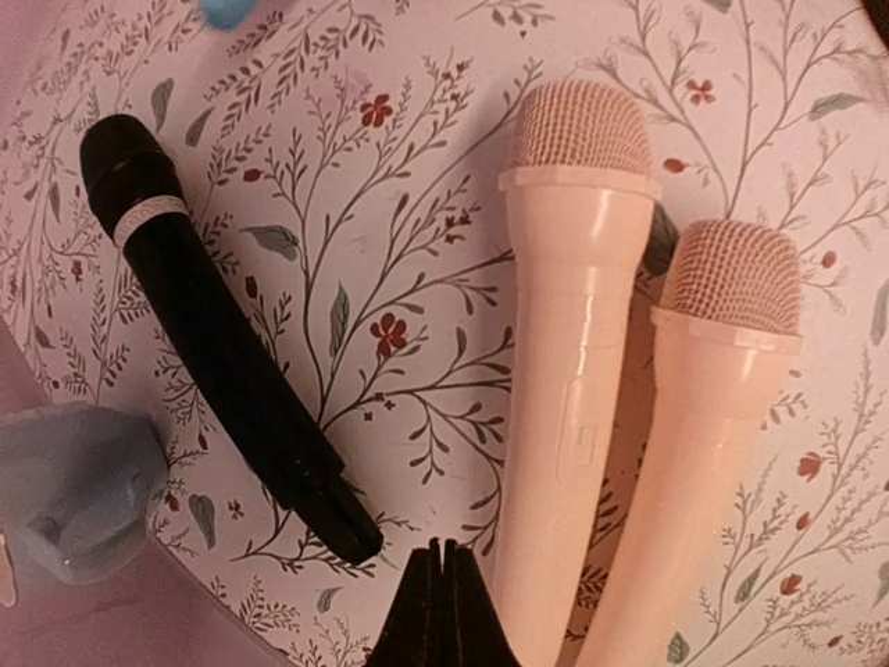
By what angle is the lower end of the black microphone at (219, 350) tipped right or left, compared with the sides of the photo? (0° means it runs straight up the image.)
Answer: right by 31 degrees
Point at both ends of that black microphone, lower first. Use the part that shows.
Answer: (369, 559) and (101, 120)
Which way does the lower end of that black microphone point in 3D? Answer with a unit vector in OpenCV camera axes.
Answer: x=0.57, y=0.82, z=0.03
